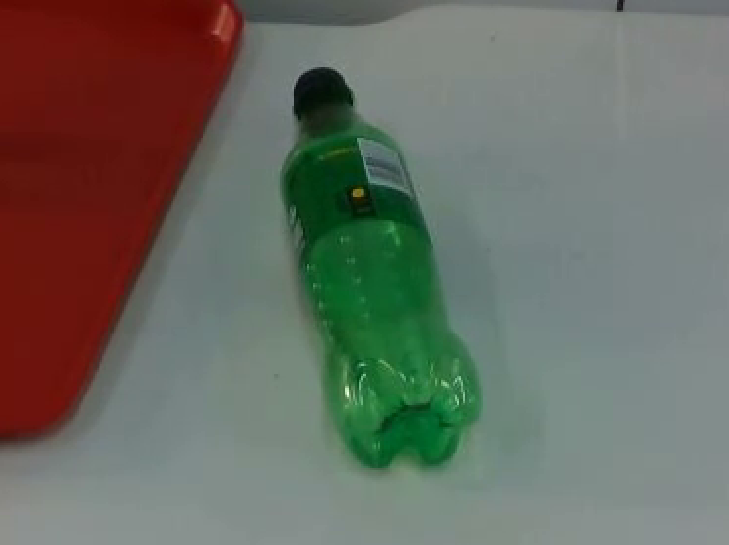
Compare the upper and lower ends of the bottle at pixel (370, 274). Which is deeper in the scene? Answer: Upper
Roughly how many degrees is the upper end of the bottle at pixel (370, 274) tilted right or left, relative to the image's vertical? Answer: Left by 15 degrees
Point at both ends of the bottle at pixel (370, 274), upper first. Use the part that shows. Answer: (316, 69) and (422, 468)
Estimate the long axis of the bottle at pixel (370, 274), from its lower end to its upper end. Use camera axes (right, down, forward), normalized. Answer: x=-0.20, y=-0.74, z=0.65
